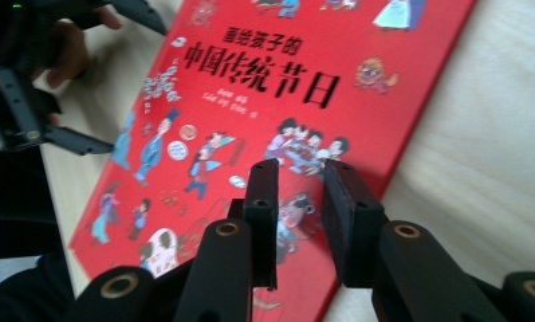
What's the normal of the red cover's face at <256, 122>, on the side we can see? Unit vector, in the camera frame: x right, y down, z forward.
(-0.51, -0.23, -0.83)

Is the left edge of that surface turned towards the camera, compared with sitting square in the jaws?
No

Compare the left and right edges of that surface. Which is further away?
The left edge

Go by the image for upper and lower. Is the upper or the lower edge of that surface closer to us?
The lower edge

